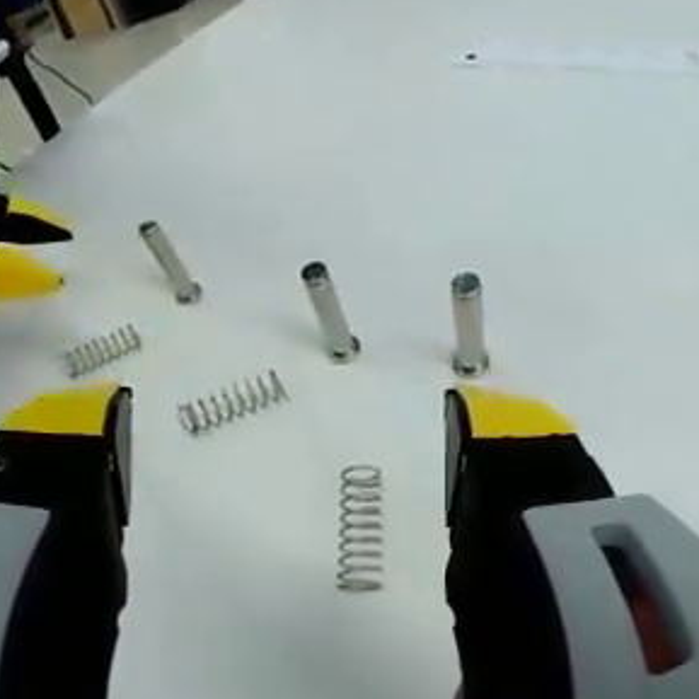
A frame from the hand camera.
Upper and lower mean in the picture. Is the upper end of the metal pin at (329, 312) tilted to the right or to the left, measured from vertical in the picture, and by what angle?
20° to the left
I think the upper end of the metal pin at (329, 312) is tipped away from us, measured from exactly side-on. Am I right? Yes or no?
no
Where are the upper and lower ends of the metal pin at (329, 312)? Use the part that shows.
(312, 262) and (347, 361)
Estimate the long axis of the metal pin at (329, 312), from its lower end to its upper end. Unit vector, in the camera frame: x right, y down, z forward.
(-0.19, -0.57, -0.80)
